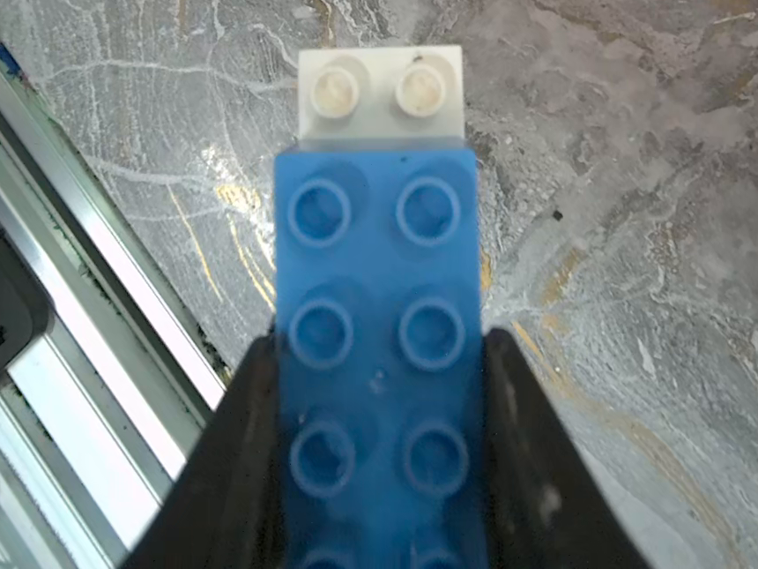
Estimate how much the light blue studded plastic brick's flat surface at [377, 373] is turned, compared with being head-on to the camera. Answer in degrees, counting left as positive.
0
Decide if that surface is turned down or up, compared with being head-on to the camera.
Down
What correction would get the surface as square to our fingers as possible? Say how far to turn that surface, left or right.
Turn it 1° left
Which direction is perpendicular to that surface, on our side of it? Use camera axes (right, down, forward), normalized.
[-0.01, 0.26, -0.97]
